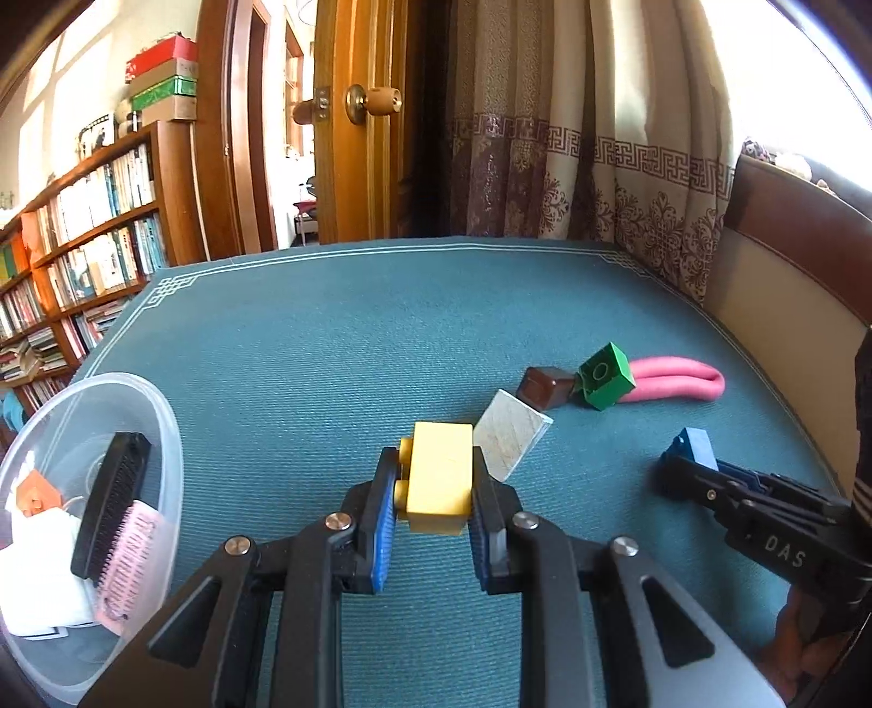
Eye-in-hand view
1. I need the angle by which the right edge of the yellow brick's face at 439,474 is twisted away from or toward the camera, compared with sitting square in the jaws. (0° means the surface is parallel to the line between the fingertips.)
away by 3°
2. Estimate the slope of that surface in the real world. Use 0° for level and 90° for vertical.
8°
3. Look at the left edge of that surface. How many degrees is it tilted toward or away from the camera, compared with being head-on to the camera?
toward by 6°
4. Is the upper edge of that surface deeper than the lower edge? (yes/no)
yes
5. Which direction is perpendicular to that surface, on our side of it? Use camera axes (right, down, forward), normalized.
x=0.08, y=-0.70, z=-0.71
